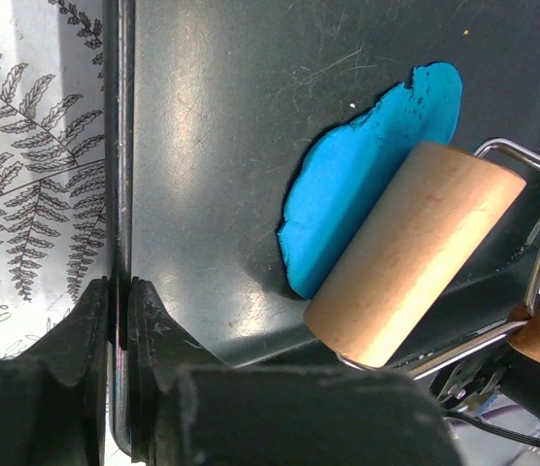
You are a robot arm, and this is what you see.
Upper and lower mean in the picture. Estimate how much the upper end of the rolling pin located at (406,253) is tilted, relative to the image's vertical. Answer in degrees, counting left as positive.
-36
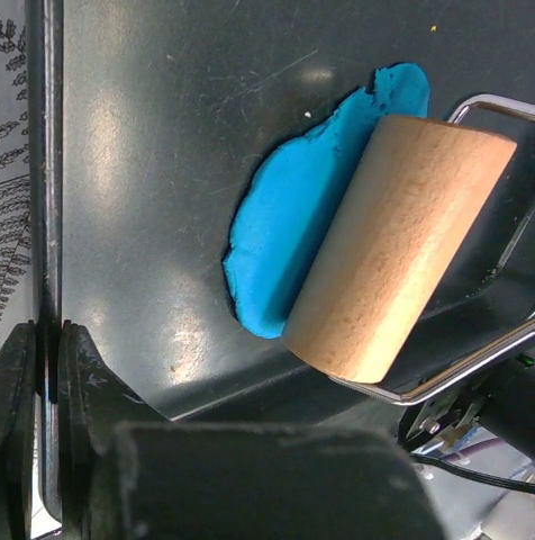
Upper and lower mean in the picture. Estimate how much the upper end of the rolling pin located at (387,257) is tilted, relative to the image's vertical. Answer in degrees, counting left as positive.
-24
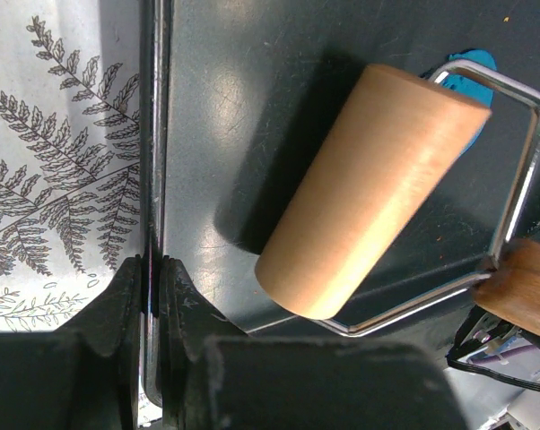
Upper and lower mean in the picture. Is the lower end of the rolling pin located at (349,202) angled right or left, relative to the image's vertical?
left
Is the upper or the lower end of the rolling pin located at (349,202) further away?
lower
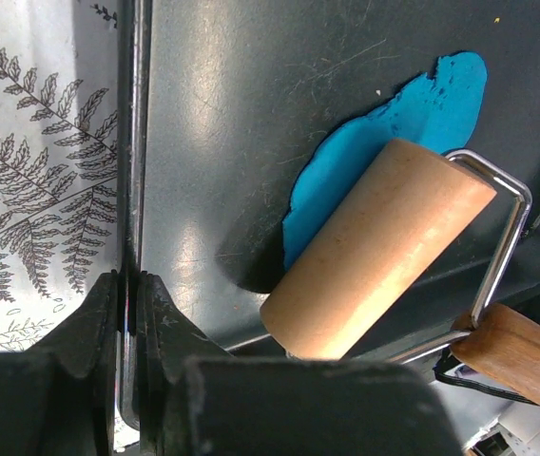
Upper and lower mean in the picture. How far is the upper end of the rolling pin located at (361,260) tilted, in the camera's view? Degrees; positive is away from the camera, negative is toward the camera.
-7
